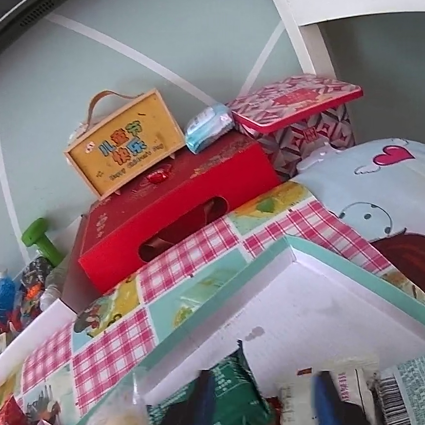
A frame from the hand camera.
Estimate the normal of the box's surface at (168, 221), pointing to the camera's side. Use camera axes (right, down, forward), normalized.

(0.07, 0.06, -1.00)

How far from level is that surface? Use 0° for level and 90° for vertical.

66°

